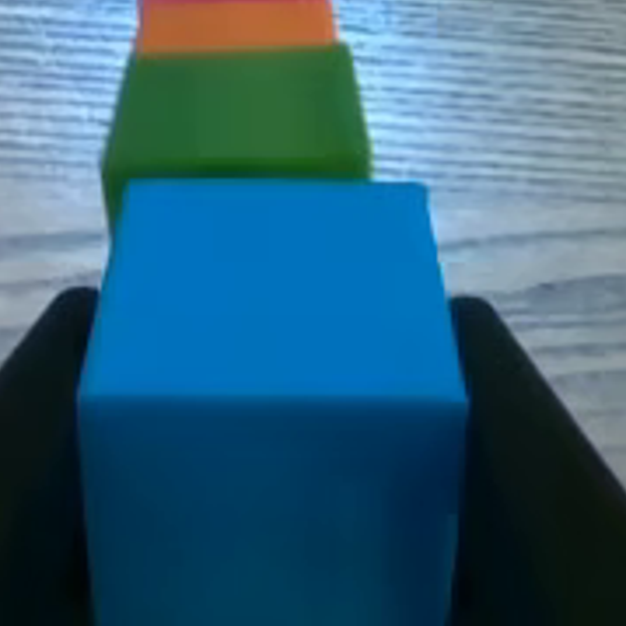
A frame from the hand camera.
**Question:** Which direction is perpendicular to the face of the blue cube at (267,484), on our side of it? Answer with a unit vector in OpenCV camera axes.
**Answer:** [0.02, 0.50, -0.86]

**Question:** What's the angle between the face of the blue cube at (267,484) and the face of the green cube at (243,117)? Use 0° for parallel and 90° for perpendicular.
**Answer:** 76°

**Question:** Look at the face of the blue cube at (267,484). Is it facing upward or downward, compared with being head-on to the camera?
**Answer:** Downward

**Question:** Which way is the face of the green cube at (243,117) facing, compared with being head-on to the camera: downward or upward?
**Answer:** Upward

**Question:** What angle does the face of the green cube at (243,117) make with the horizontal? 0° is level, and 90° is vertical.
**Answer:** 80°

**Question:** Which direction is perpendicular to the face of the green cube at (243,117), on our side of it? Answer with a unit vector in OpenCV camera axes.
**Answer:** [-0.02, -0.72, -0.70]

